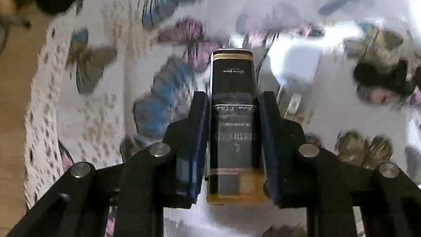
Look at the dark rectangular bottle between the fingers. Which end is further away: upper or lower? The upper end
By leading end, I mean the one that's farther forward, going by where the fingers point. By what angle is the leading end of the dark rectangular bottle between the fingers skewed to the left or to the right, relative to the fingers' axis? 0°
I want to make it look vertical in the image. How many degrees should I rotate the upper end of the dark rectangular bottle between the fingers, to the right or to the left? 0°
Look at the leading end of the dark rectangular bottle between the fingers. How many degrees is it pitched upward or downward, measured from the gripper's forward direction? 37° upward
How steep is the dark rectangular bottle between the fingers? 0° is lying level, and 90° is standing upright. 8°
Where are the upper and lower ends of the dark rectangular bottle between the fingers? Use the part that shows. (233, 48) and (233, 203)
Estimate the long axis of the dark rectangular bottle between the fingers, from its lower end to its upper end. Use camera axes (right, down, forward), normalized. x=0.05, y=-0.94, z=0.33
